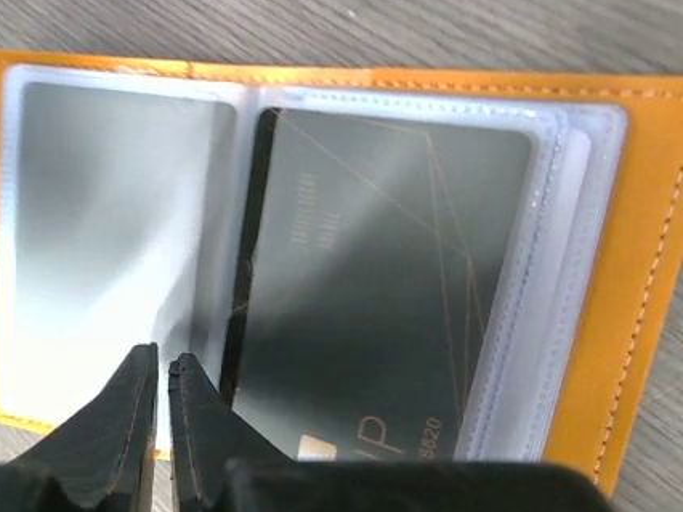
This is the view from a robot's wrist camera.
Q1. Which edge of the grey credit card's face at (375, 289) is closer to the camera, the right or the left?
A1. The right edge

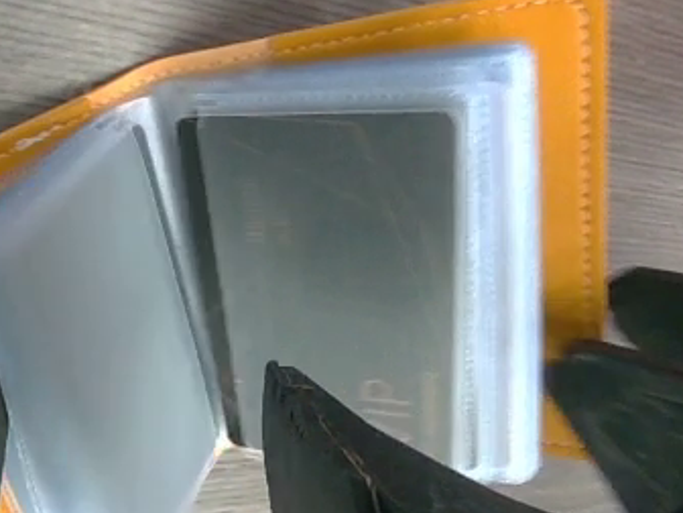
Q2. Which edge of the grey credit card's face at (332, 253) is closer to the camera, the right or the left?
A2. The right edge

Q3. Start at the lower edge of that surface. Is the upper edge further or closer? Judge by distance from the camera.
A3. Closer

